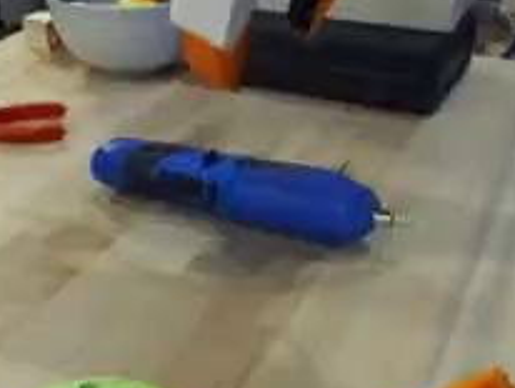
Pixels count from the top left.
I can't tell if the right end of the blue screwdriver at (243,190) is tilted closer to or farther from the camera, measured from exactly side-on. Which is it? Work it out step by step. Ends: right (390,223); left (92,155)
Axis, left to right (right, down, forward): (0.88, 0.19, -0.44)
Result: Closer to the camera
